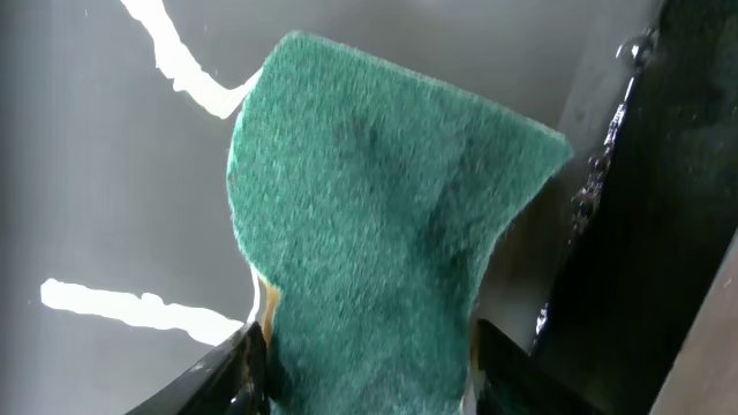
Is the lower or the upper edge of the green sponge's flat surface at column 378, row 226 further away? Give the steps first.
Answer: Normal (right, down, forward): [-0.01, 0.18, -0.98]
Result: lower
